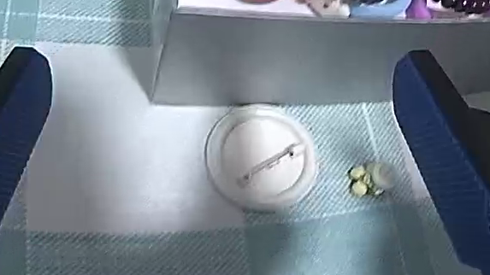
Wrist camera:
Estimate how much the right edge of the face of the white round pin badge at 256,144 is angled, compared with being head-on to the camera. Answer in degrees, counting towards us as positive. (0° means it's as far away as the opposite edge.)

-13

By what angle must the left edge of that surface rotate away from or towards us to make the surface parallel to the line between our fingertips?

turn it away from us by 8°

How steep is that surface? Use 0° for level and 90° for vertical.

3°

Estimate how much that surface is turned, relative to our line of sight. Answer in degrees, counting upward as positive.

21

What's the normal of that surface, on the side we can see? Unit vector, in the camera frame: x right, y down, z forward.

(0.20, -0.36, -0.91)

